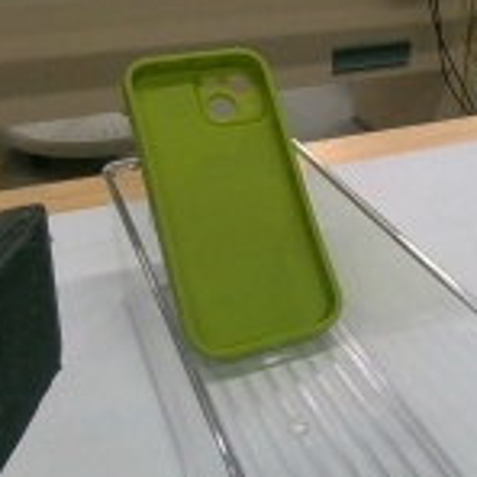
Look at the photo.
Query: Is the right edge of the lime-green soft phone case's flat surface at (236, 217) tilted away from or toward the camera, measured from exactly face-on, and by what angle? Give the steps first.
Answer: Normal (right, down, forward): x=0.17, y=-0.29, z=-0.94
Result: Away by 10 deg
